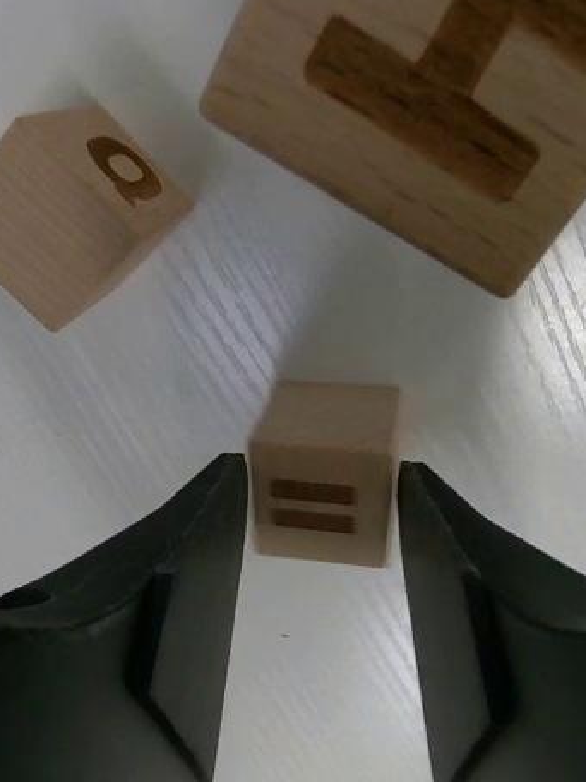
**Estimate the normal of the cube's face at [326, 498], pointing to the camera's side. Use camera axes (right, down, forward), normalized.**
(-0.21, 0.45, -0.87)

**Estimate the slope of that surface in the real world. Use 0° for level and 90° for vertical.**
1°

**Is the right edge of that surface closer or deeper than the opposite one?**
closer

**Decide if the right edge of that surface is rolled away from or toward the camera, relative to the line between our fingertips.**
toward

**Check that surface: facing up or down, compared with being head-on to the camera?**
down

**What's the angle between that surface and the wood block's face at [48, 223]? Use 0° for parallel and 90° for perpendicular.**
2°

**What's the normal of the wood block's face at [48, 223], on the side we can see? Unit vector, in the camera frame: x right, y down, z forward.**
(-0.19, 0.43, -0.88)

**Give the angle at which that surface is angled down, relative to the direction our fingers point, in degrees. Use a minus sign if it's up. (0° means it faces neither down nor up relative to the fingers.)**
-24

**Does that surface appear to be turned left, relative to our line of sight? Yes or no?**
yes

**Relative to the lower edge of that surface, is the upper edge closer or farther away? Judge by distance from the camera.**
closer

